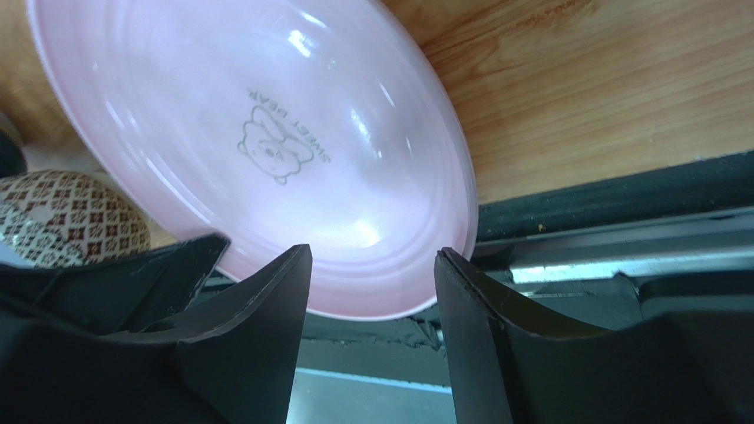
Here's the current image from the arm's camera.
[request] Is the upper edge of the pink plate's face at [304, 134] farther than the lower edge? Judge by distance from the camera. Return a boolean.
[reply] False
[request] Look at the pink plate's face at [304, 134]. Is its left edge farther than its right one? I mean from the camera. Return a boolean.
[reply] True
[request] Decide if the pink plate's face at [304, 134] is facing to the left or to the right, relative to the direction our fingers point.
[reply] Left.
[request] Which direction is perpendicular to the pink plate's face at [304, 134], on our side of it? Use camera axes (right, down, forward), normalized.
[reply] (-0.39, 0.63, -0.68)
